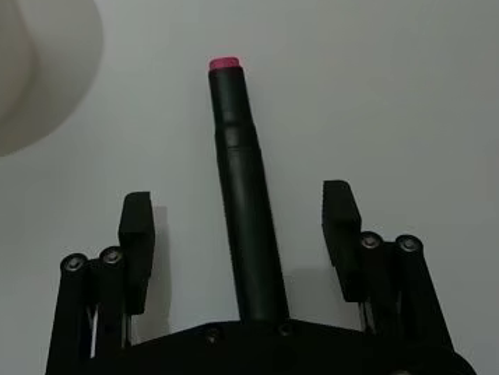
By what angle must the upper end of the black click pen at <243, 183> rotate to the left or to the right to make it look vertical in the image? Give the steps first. Ends: upper <223, 57>; lower <266, 323>
Result: turn it right by 9°
